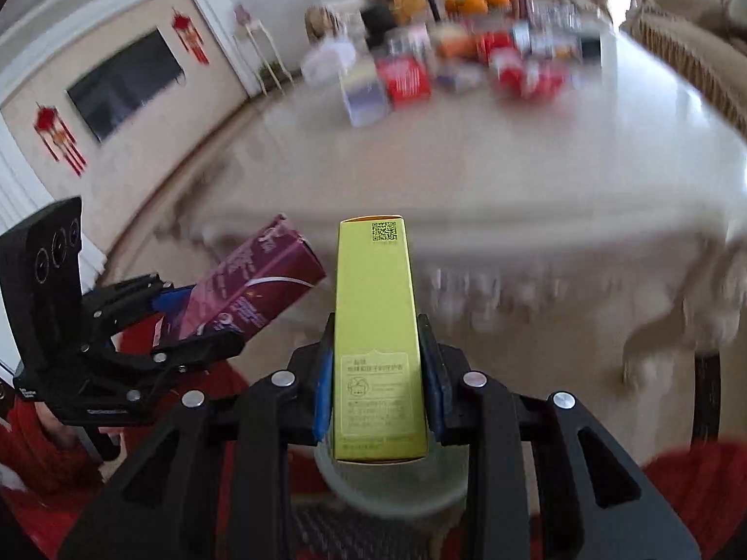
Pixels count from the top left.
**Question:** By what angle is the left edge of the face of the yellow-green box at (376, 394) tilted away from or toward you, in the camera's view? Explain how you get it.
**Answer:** Normal (right, down, forward): (-0.06, -0.38, -0.92)
Result: away from me by 3 degrees

